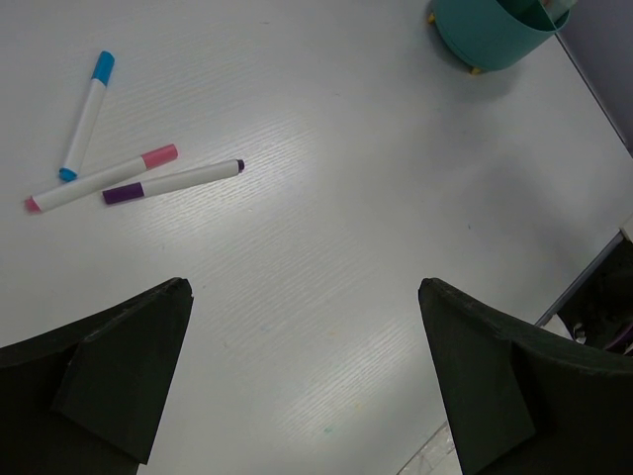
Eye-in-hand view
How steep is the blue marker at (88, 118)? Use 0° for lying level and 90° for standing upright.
1 degree.
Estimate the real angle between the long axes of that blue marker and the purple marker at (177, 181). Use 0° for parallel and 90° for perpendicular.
60 degrees.
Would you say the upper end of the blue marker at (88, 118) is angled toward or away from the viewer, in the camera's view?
Away from the viewer.
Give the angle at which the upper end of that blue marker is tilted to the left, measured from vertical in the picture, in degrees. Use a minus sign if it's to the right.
-18
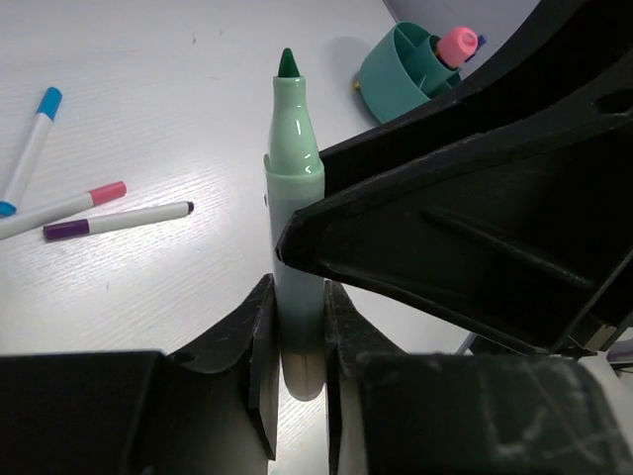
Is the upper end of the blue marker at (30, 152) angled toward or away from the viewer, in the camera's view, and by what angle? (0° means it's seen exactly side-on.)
Away from the viewer by 29 degrees.
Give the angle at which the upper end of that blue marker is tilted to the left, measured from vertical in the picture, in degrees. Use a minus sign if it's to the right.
-23
